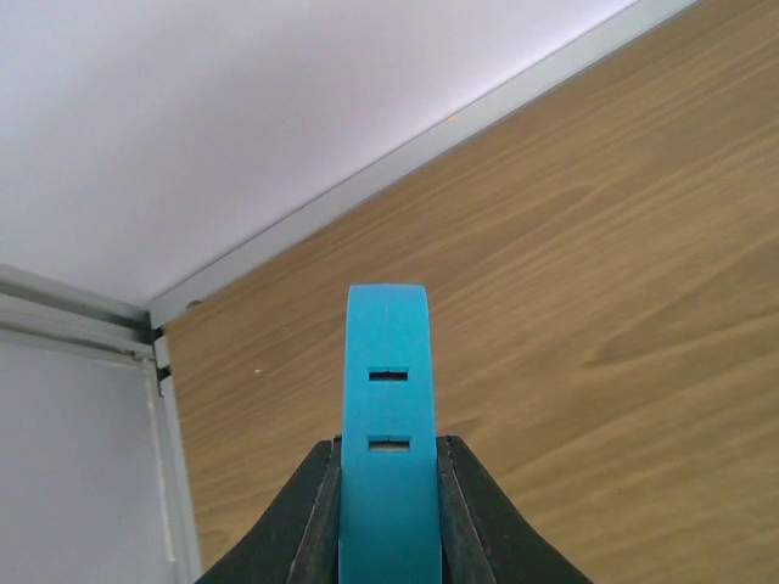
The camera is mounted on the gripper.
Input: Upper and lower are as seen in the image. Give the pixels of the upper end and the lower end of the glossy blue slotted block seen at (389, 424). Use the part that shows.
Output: (386, 285) and (393, 583)
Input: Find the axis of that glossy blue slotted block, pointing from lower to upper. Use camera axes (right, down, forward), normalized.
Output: [-0.02, -0.87, 0.49]
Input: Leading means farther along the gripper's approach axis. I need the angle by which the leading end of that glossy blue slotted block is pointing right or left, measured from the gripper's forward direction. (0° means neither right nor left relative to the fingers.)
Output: 1 degree left
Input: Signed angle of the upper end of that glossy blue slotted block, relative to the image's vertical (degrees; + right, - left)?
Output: -1
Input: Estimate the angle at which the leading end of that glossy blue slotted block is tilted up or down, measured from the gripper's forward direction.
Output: 36 degrees up
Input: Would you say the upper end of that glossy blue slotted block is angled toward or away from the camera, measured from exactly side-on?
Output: away
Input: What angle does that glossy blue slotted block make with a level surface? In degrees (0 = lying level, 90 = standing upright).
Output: 9 degrees
